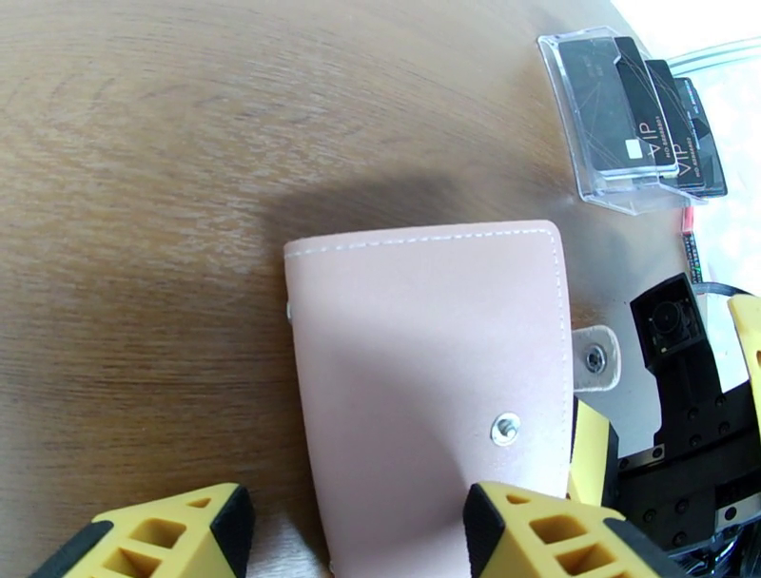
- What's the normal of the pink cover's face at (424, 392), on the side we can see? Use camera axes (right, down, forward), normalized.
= (0.18, -0.03, -0.98)
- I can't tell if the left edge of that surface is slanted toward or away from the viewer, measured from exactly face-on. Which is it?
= Toward.
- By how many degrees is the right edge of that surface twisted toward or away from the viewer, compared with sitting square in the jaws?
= 8° away.
